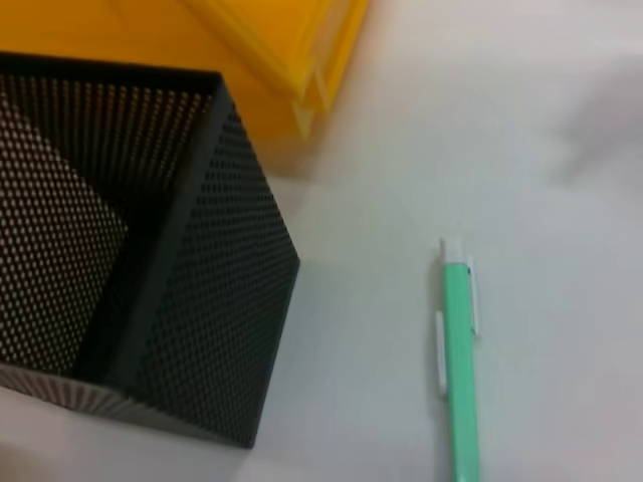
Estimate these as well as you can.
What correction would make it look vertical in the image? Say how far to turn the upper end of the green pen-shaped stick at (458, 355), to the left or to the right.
turn it 2° to the right
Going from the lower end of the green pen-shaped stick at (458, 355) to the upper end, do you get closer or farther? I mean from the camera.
farther
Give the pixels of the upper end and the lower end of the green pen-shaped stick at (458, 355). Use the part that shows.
(454, 238) and (463, 481)
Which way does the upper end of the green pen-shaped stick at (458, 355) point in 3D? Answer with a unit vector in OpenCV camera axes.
[0.06, -0.91, 0.41]
